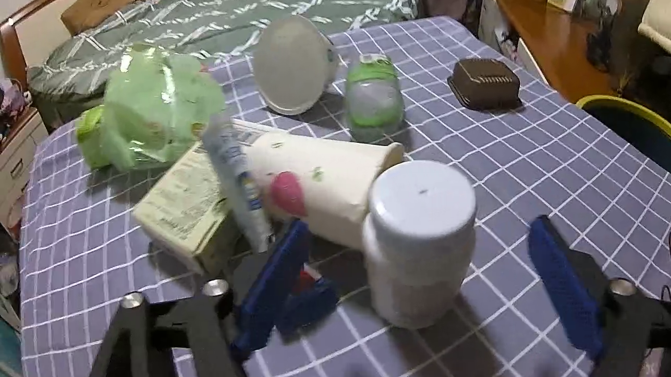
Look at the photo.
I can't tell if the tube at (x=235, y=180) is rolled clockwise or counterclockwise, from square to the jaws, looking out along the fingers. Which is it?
Counterclockwise
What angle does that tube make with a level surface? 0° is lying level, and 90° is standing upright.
42 degrees
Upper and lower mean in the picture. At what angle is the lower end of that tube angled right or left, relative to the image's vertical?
Right by 22 degrees
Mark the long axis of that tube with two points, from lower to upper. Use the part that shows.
(x=267, y=250) and (x=209, y=107)
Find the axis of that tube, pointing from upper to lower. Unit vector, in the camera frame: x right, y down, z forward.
(0.43, 0.90, 0.00)
